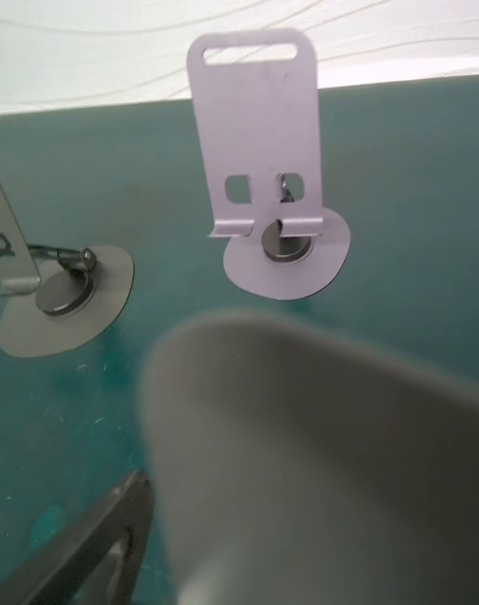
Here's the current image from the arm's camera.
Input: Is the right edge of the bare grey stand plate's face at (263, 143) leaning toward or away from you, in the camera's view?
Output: toward
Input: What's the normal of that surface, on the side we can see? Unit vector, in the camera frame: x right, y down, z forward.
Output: [-0.27, 0.51, -0.82]
